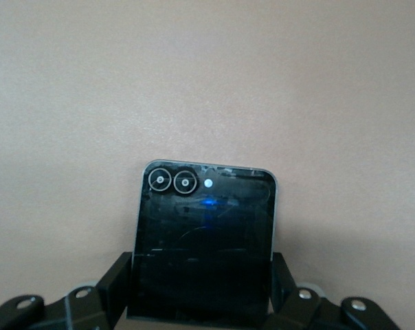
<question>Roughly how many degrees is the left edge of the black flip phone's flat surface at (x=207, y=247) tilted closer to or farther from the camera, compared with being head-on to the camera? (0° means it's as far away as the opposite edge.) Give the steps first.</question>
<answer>Normal (right, down, forward): (-0.02, -0.11, -0.99)
Result: 1° farther</answer>
